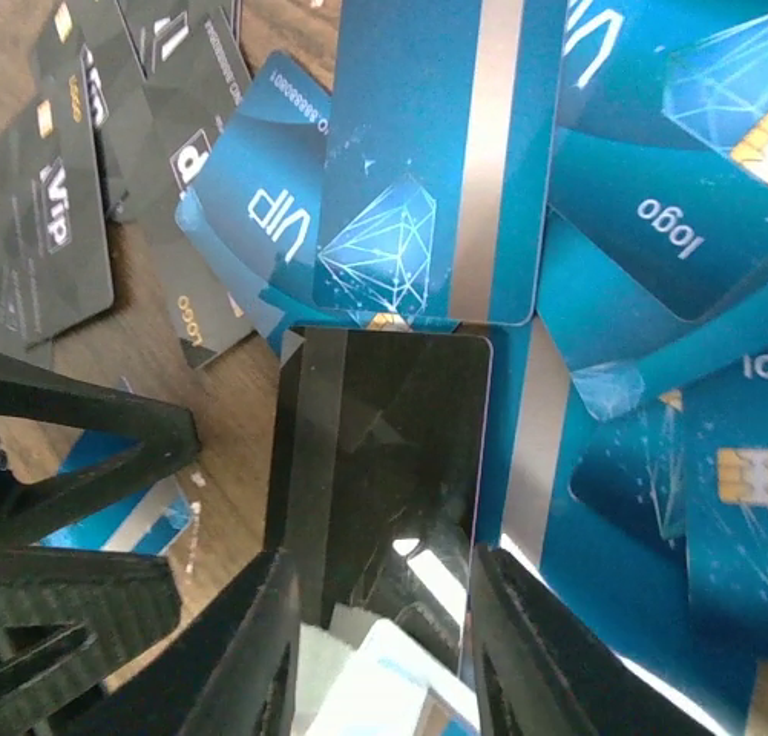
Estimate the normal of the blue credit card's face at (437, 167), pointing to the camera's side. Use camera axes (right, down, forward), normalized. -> x=-0.56, y=0.00, z=-0.83
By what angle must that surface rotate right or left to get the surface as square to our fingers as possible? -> Turn it right by 37°
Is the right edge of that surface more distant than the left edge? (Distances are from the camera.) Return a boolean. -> False
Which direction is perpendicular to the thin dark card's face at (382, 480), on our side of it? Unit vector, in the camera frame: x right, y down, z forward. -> x=-0.54, y=-0.03, z=-0.84
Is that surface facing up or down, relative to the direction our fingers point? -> Up
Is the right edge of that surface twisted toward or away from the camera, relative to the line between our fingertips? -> Toward
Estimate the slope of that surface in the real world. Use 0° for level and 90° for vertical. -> 4°
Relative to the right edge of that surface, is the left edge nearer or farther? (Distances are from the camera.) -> Farther
